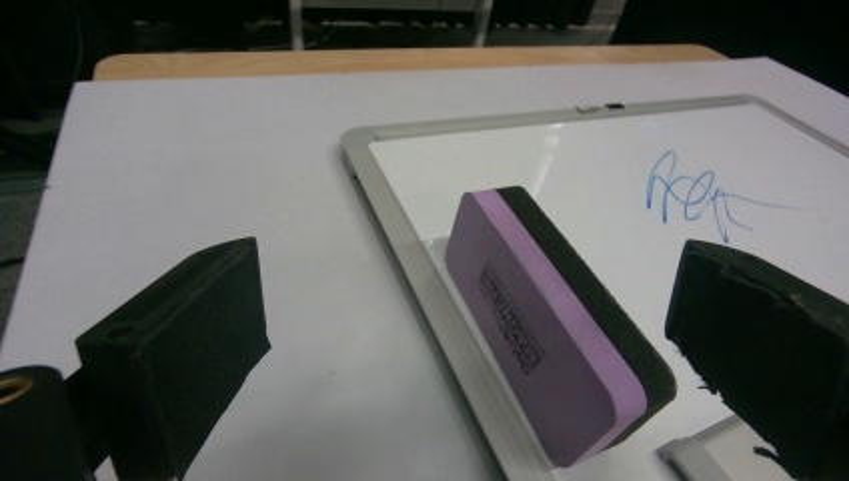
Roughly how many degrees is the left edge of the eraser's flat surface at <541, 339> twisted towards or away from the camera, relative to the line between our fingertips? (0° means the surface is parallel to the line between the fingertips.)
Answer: Away by 65 degrees
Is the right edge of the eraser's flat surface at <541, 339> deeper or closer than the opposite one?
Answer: Closer
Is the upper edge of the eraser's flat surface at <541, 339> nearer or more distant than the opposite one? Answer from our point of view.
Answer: Nearer
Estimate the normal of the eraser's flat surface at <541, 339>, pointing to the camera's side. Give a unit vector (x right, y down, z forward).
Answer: [-0.91, 0.12, -0.40]
